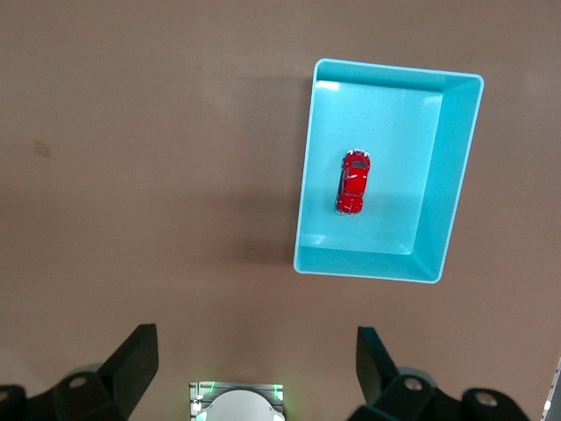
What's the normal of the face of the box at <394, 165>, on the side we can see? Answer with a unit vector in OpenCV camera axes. x=-0.01, y=0.23, z=-0.97
